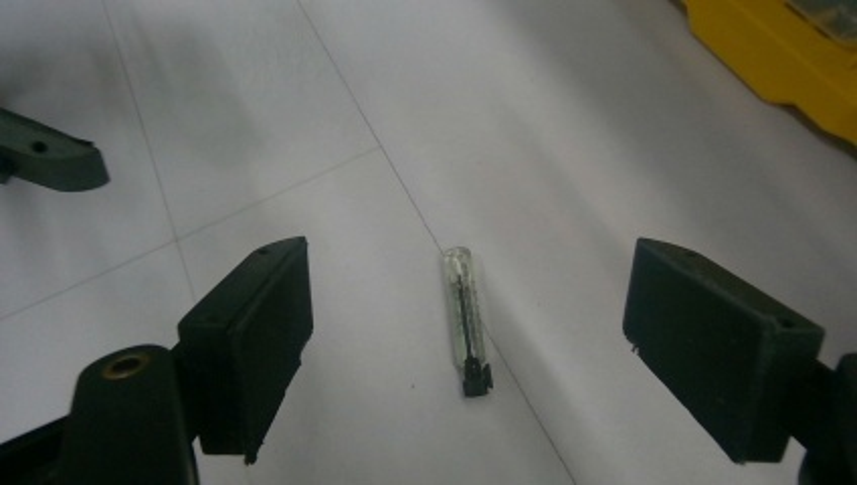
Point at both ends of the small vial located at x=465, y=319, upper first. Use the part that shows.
x=455, y=247 and x=476, y=396
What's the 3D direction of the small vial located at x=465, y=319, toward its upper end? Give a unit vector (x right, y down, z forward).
[-0.10, -0.88, 0.47]
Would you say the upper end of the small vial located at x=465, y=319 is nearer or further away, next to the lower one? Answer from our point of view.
Further away
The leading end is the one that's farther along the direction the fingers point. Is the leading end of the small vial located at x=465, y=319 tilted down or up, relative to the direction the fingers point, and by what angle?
44 degrees up
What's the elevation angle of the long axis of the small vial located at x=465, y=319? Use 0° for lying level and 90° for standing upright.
5 degrees
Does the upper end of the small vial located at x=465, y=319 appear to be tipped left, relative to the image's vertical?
Yep
